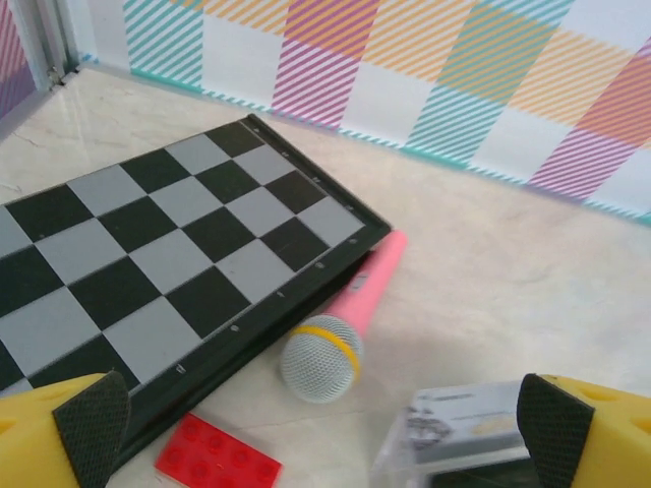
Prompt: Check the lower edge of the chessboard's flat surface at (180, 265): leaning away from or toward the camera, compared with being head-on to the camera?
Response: Toward the camera

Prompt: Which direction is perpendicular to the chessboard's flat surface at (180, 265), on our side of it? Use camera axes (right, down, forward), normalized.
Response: [0.24, -0.61, -0.75]

